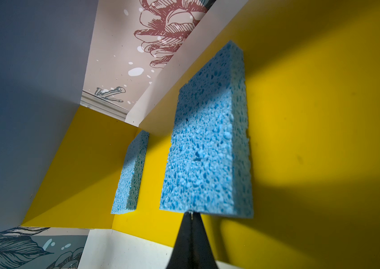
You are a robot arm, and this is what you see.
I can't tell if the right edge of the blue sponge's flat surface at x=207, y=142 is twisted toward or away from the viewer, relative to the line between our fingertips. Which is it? Toward the viewer.
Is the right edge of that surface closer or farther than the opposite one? Closer.
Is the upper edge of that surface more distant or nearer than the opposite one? More distant.
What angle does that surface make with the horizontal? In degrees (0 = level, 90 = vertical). 3°.
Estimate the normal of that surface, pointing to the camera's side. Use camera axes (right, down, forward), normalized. (-0.78, -0.35, -0.52)
